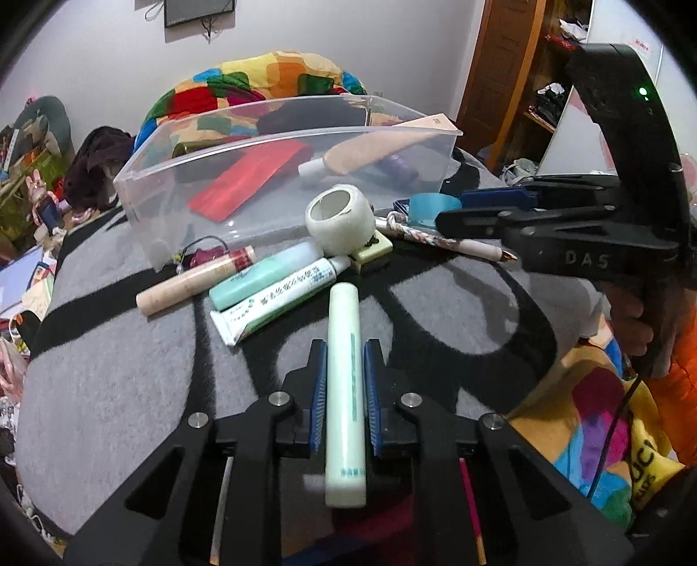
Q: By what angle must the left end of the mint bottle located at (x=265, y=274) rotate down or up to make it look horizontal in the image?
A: turn it up by 28°
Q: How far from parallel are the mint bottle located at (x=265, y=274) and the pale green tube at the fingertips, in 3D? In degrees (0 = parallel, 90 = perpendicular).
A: 52°
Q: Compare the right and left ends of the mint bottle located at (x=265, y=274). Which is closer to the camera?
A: the left end
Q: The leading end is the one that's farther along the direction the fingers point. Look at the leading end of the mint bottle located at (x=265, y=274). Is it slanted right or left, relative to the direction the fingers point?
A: right
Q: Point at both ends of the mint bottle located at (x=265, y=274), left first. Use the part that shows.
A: (x=211, y=303) and (x=319, y=246)
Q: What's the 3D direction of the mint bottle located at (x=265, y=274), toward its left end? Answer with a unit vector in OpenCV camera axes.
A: x=-0.79, y=0.46, z=-0.41
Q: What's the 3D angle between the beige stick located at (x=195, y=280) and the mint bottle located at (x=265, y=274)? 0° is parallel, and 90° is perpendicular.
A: 4°
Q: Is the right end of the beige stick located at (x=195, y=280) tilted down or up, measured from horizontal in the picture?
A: up
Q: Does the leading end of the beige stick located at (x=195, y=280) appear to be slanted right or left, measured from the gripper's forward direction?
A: right
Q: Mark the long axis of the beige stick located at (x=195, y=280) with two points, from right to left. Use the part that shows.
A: (x=254, y=252) and (x=138, y=310)
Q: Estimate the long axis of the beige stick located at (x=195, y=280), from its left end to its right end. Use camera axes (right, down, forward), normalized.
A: x=0.82, y=-0.42, z=0.38
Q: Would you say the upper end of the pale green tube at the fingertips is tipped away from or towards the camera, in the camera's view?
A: away from the camera
